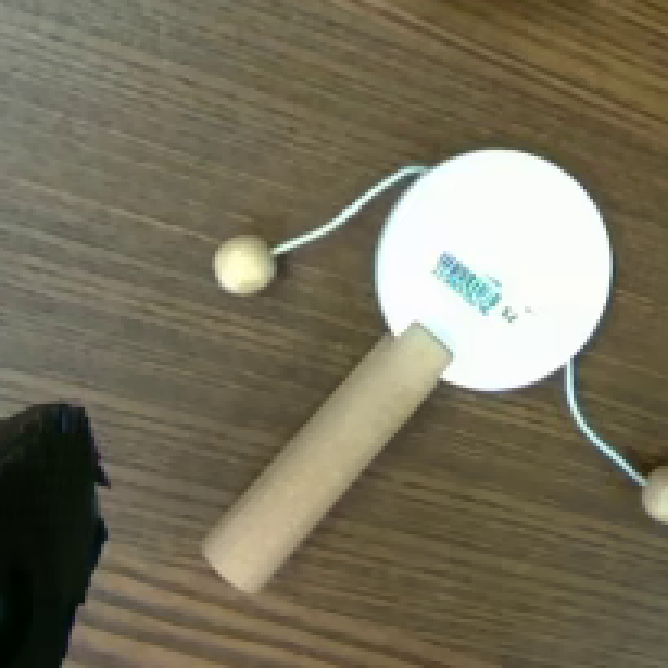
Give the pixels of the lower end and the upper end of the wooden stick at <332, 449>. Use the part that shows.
<223, 576> and <430, 335>

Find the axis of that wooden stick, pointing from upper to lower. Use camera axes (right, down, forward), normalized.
(-0.66, 0.75, 0.02)

